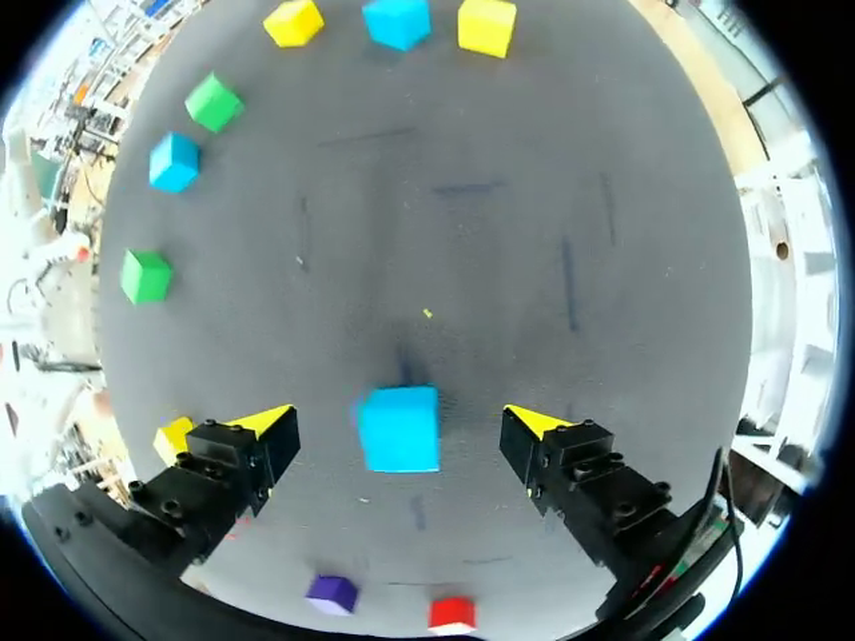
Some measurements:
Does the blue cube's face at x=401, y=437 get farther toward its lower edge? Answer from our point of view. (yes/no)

yes

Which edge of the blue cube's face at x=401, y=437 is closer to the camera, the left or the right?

right

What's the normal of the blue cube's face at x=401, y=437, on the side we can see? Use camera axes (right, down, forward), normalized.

x=-0.08, y=0.09, z=-0.99

